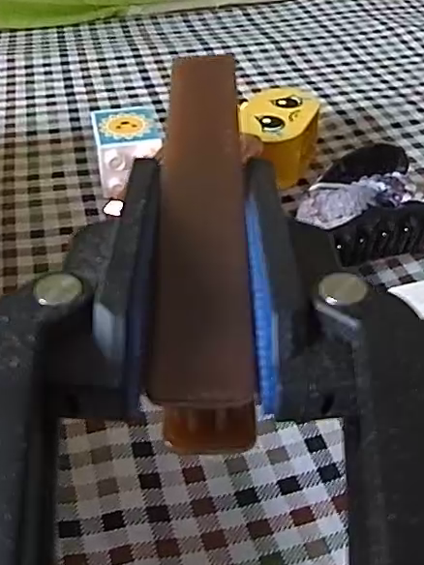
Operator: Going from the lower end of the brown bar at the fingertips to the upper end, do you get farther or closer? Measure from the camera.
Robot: farther
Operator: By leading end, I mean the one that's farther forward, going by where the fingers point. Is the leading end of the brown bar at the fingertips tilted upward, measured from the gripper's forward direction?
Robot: yes
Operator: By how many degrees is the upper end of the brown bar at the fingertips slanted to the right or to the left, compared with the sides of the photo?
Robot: 0°
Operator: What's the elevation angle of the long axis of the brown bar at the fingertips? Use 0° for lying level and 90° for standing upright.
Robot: 14°
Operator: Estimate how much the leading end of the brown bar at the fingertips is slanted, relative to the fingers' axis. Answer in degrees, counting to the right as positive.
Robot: 0
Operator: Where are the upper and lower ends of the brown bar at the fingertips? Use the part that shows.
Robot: column 201, row 56 and column 201, row 451
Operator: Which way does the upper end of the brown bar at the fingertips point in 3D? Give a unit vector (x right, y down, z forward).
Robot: [-0.01, -0.86, 0.51]
